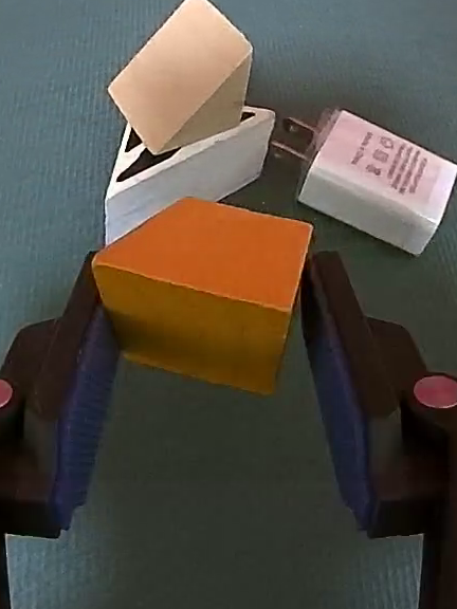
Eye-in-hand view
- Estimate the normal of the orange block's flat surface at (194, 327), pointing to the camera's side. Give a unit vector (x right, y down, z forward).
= (-0.18, 0.75, -0.64)
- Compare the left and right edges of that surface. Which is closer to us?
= Right
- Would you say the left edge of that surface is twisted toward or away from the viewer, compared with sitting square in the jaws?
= Away
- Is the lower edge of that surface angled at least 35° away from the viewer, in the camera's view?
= Yes
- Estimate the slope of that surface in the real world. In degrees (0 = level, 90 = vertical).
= 80°
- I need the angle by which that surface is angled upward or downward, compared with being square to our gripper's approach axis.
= 16° down
